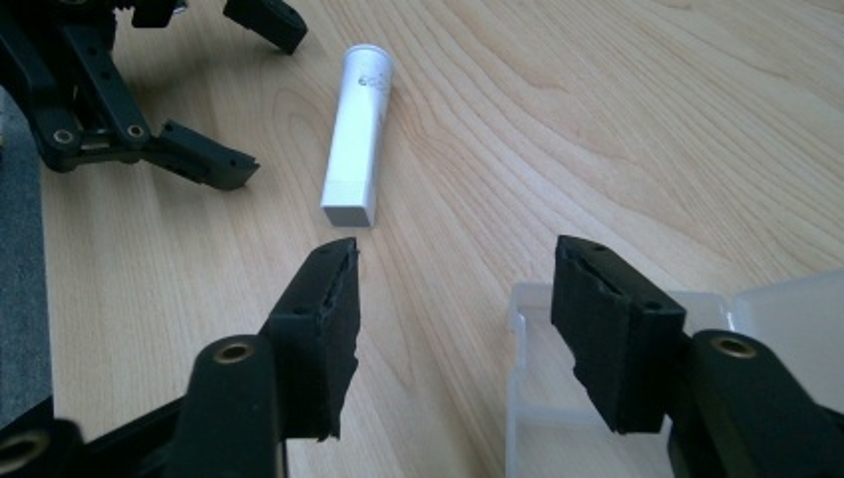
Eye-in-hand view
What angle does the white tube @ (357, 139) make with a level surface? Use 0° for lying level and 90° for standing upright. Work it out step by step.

Ends: lower (343, 227); upper (371, 45)
Axis, upper to lower (right, down, forward): (-0.06, 0.90, -0.43)
Up: (-0.06, -0.47, -0.88)
Result: 3°.

